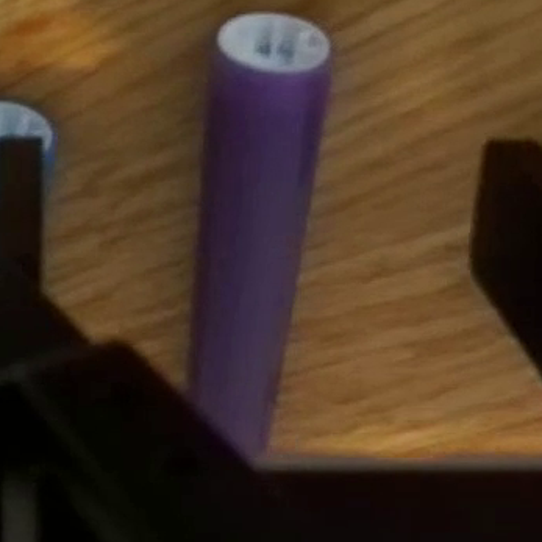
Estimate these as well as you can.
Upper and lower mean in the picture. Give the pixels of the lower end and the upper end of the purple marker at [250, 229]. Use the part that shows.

[221, 453] and [279, 13]

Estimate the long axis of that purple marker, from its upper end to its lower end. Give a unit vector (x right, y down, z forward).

x=-0.12, y=0.71, z=0.70

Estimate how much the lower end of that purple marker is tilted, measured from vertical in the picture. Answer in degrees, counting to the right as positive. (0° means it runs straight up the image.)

-7

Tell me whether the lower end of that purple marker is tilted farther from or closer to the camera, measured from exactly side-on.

Farther

